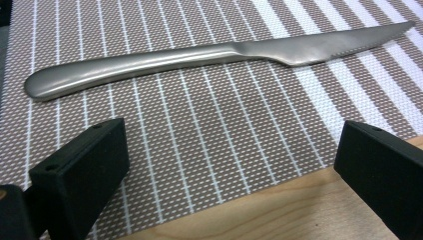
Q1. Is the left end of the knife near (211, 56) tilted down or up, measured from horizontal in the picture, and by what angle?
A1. Down by 6 degrees

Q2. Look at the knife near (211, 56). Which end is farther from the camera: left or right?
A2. Right

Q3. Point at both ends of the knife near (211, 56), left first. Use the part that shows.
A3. (20, 79) and (412, 34)

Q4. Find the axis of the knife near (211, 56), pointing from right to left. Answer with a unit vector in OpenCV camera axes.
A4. x=-0.98, y=0.15, z=-0.14

